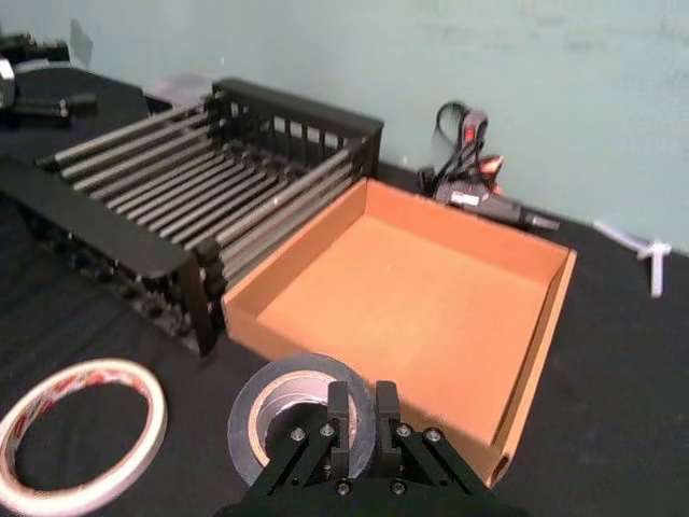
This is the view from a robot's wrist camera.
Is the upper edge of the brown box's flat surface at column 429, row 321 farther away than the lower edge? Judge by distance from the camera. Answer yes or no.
yes
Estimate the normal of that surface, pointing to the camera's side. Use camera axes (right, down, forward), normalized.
[0.04, -0.76, -0.65]
